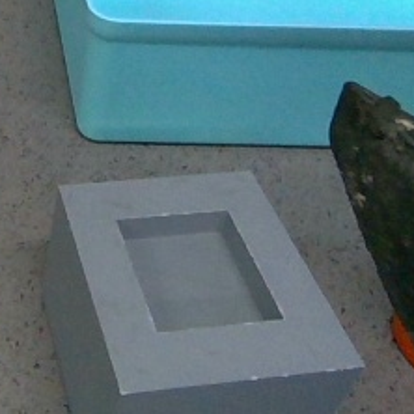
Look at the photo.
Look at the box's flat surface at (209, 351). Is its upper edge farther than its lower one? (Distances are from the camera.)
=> Yes.
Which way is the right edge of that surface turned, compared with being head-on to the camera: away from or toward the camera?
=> Away.
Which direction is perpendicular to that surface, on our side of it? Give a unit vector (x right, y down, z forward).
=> [0.26, -0.63, -0.73]
